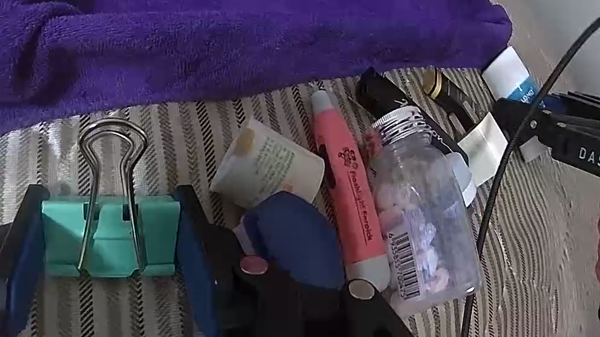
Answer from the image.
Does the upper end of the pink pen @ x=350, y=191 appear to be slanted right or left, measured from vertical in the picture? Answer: Left.
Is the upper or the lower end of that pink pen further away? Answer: The upper end.
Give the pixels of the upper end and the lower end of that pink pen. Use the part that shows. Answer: x=318, y=90 and x=371, y=294
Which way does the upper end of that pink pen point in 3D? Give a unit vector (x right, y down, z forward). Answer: x=-0.26, y=-0.91, z=0.33
